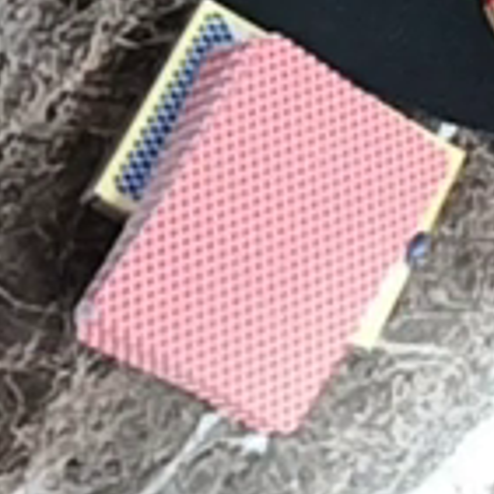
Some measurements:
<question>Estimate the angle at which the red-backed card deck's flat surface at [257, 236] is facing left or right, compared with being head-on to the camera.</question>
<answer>15 degrees right</answer>
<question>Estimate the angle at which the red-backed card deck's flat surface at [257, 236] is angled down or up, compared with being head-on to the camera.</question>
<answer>3 degrees up</answer>
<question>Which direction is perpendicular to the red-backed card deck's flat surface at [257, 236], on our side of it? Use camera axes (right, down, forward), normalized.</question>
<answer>(0.25, -0.03, -0.97)</answer>
